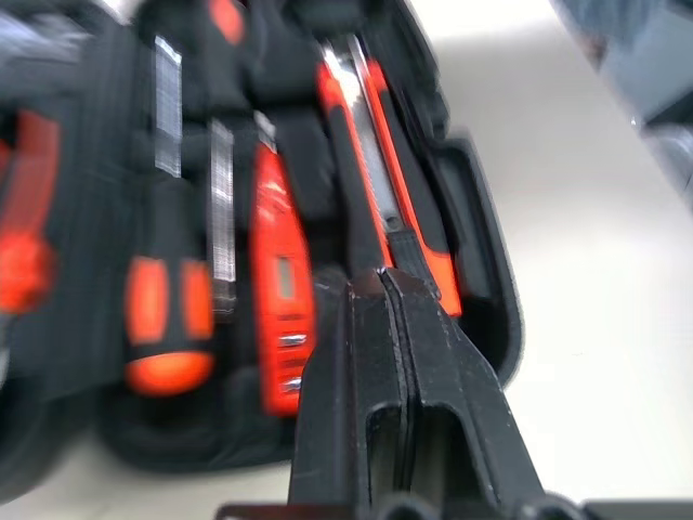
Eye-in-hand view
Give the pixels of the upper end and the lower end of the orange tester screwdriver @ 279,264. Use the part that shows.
267,113 and 291,415
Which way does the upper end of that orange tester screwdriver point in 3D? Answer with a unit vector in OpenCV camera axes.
(-0.14, -0.86, 0.49)
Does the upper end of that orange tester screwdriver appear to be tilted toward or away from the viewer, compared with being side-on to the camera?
Away
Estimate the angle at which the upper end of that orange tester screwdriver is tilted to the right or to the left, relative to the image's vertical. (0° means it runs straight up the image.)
Left by 5°
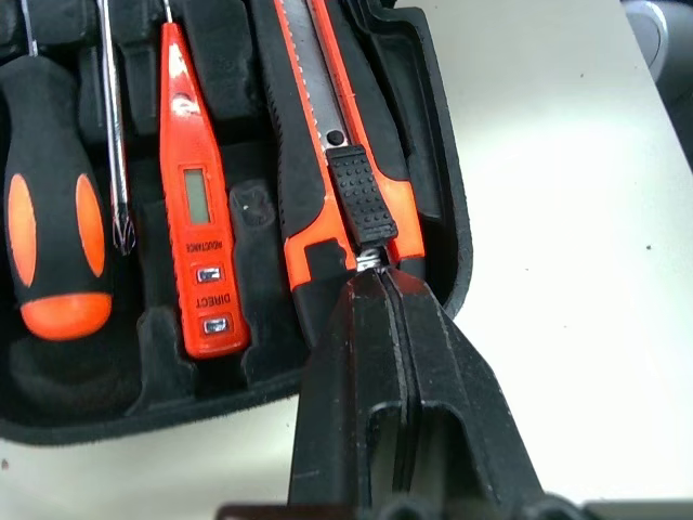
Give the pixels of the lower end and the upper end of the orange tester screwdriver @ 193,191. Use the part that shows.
216,356 and 167,0
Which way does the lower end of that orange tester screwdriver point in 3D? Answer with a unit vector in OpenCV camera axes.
(0.21, 0.95, -0.23)
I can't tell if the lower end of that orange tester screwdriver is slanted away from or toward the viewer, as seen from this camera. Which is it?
Toward
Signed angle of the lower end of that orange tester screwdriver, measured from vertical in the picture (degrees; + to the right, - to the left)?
8
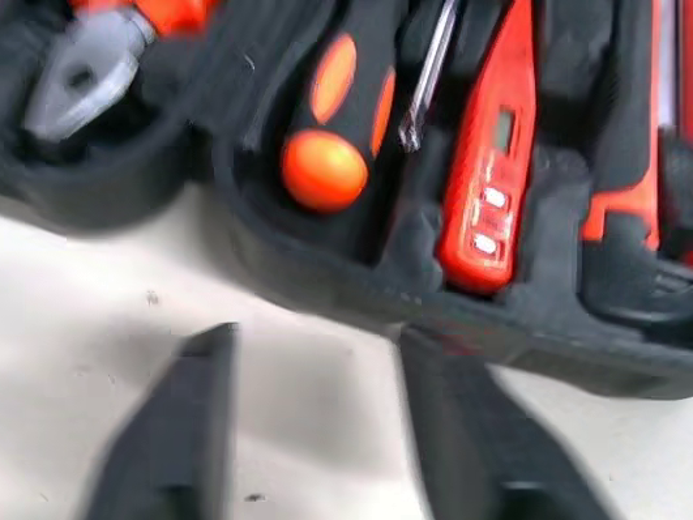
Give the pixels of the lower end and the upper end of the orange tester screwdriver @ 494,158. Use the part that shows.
469,293 and 522,0
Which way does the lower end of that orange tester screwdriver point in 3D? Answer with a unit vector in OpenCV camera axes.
(-0.25, 0.80, -0.55)
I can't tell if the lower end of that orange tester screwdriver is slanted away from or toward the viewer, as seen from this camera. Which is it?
Toward
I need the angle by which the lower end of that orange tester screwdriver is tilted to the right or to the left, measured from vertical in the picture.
Left by 10°
